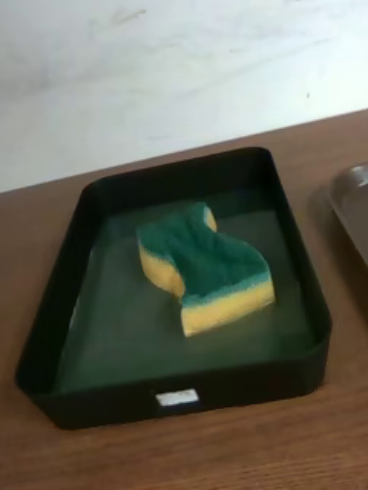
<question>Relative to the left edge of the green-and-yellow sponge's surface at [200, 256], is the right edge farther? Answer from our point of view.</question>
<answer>No</answer>
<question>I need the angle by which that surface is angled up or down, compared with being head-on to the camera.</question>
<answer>51 degrees up</answer>
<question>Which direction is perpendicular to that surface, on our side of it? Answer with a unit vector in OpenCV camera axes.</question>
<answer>(-0.25, -0.77, -0.59)</answer>
